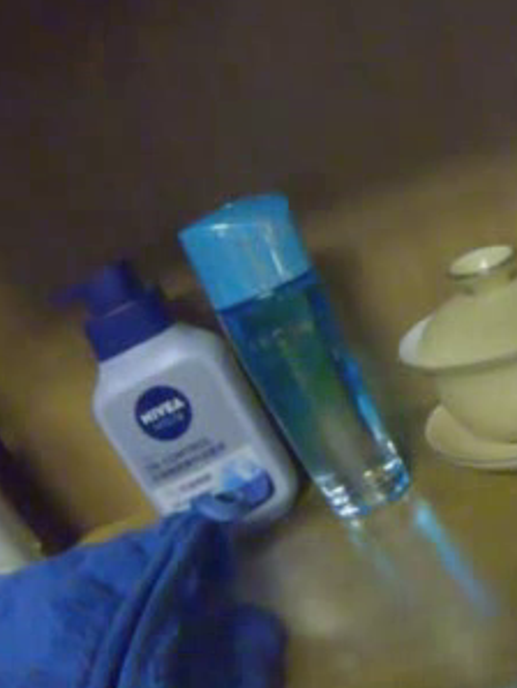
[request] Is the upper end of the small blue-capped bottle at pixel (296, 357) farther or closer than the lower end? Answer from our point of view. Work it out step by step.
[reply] Ends: upper (230, 202); lower (376, 507)
Axis, lower to upper (right, down, forward): [-0.41, -0.87, -0.29]
Result: Closer
